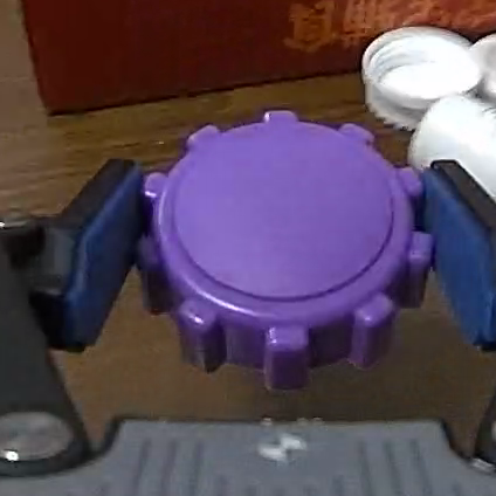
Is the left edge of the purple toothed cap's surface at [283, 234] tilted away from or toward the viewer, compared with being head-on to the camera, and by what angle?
away from the viewer by 4 deg
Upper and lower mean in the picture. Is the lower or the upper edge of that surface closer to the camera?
the lower edge
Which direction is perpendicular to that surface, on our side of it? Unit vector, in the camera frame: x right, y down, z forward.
(-0.09, -0.58, -0.81)
